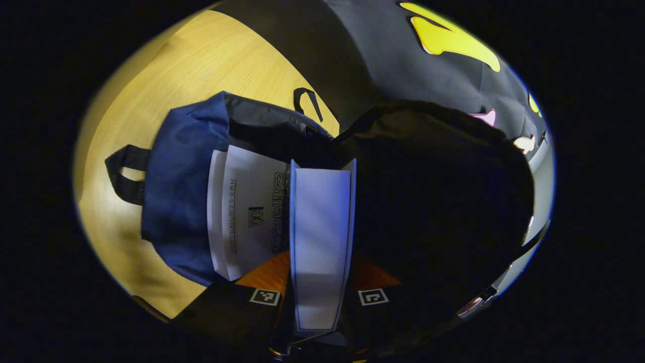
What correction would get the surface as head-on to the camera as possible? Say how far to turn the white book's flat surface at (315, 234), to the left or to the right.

Turn it to the right by 3°.

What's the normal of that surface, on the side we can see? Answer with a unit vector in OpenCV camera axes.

x=-0.01, y=-0.04, z=-1.00

